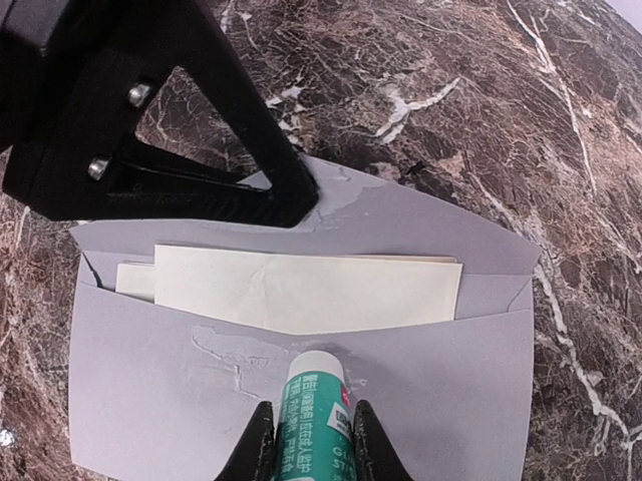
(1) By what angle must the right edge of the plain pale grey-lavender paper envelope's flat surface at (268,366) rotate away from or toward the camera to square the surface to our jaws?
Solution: 0°
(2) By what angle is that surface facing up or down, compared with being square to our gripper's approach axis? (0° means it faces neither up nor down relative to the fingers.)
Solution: up by 41°
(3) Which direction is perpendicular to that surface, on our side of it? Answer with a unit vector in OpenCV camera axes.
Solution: x=0.01, y=-0.26, z=-0.96
